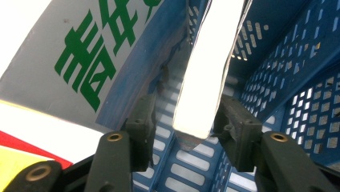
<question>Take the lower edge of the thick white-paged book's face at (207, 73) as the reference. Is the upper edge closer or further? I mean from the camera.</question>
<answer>further</answer>
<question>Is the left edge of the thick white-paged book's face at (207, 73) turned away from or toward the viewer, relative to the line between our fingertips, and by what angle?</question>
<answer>3° away from the viewer</answer>
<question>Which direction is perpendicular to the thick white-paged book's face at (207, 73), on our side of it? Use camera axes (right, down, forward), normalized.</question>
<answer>(-0.04, -0.30, -0.95)</answer>
